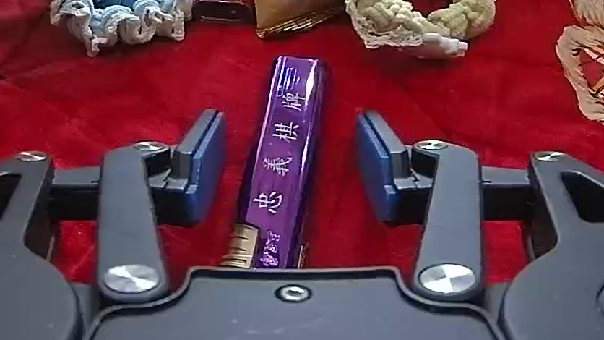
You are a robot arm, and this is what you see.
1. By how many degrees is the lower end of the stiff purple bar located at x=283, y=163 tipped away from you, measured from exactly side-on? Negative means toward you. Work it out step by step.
Ends: lower x=265, y=269; upper x=301, y=56
Axis, upper to lower (right, down, forward): x=-0.11, y=0.82, z=-0.57
Result: -37
